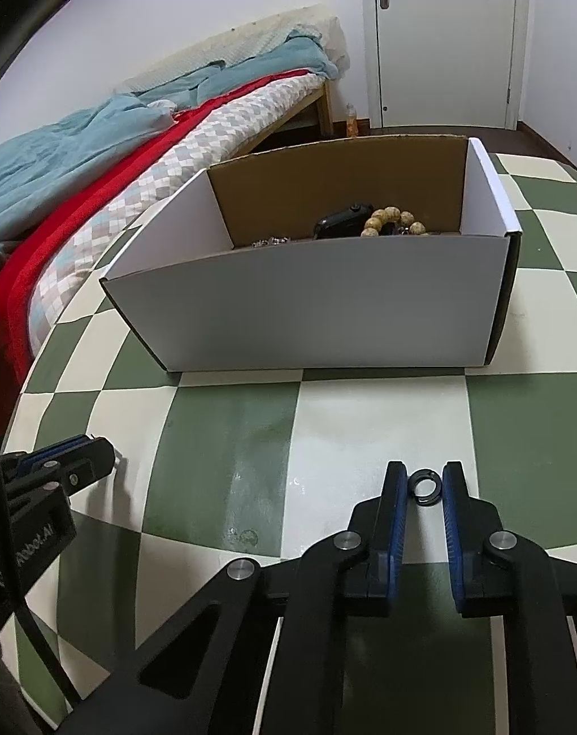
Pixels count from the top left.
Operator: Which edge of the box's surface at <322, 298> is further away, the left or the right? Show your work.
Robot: Normal (right, down, forward): [-0.22, 0.80, -0.56]
Result: The left edge.
